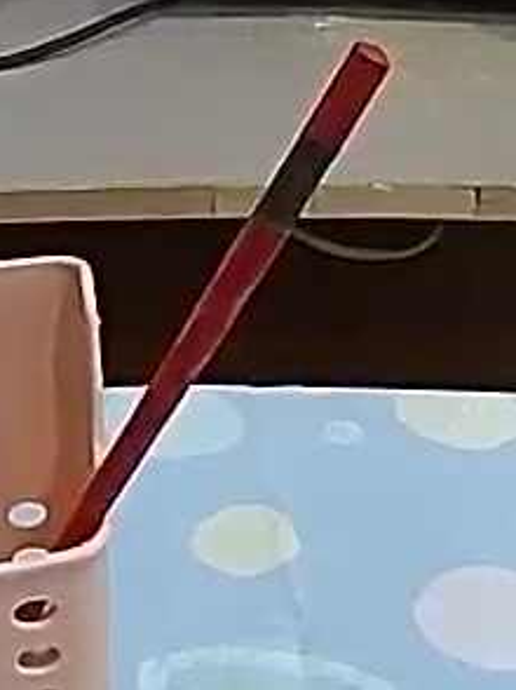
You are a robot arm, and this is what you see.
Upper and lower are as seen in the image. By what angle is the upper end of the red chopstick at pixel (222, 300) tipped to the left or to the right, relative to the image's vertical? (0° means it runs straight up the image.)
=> To the right by 32 degrees
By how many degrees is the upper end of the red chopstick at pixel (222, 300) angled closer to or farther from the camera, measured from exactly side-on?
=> Closer to the camera by 23 degrees
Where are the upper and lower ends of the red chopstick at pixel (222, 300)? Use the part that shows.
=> (377, 47) and (62, 553)
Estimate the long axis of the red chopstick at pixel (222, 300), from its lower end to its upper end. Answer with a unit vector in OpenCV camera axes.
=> [0.51, -0.77, -0.39]
